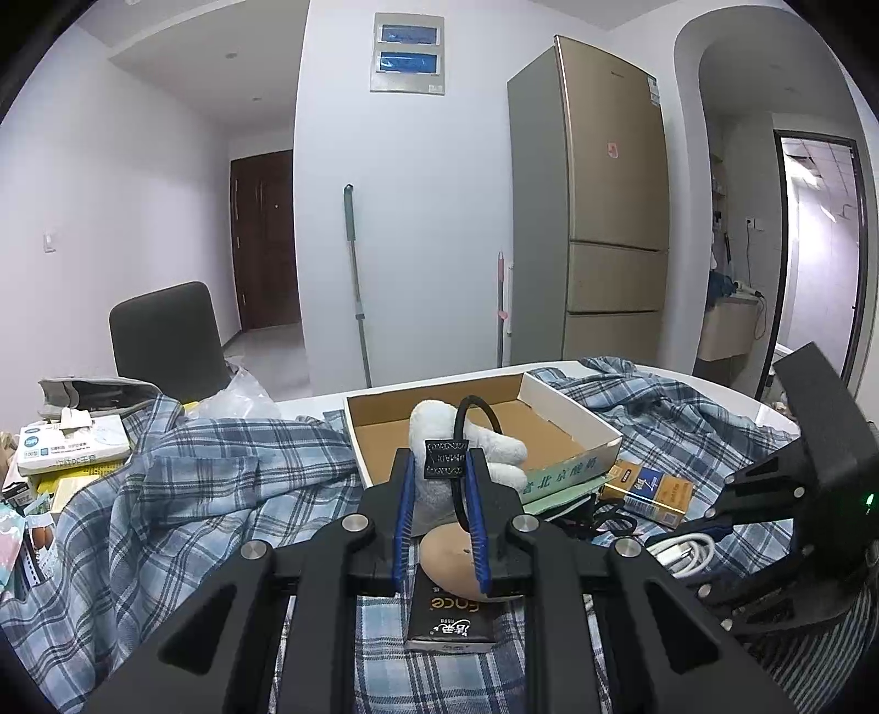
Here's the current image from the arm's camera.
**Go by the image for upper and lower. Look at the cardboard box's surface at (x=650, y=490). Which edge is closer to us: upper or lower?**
Lower.

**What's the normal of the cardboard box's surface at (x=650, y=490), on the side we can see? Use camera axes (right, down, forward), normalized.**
[-0.01, -0.96, -0.27]

